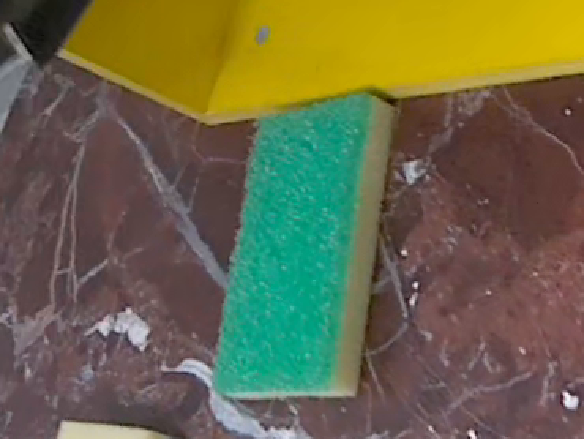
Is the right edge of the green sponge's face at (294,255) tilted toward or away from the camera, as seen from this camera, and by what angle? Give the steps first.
Normal (right, down, forward): x=-0.71, y=-0.29, z=-0.64
Result: 48° toward the camera
